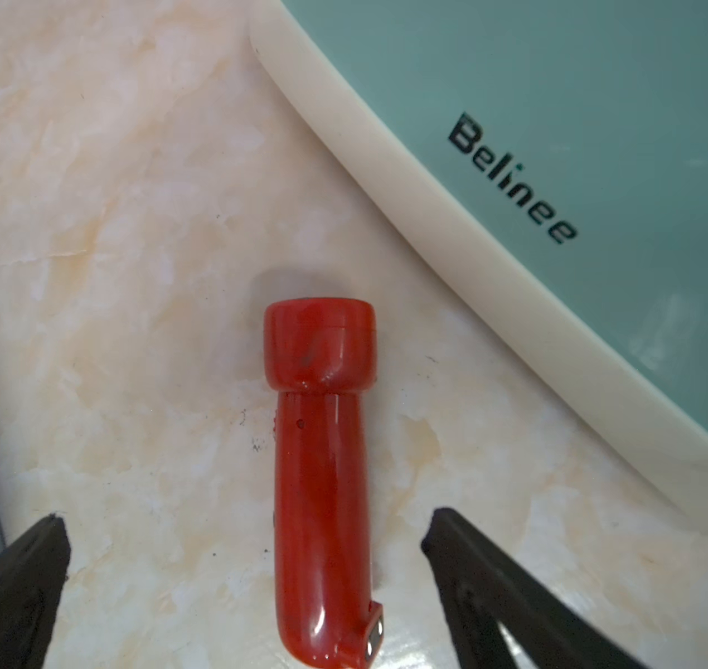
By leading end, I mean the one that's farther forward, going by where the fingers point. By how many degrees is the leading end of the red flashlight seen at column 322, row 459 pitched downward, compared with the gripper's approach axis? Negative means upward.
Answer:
-58
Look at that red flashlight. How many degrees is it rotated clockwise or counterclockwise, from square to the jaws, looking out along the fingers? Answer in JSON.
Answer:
{"direction": "CW", "degrees": 2}
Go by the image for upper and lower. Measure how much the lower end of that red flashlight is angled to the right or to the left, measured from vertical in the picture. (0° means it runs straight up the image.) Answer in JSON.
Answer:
{"direction": "left", "degrees": 1}
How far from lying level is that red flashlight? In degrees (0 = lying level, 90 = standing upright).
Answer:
5 degrees
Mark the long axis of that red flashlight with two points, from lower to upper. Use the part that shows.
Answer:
column 318, row 667 and column 324, row 298
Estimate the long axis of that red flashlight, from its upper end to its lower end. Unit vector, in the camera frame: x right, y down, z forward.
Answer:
[-0.01, 1.00, -0.08]
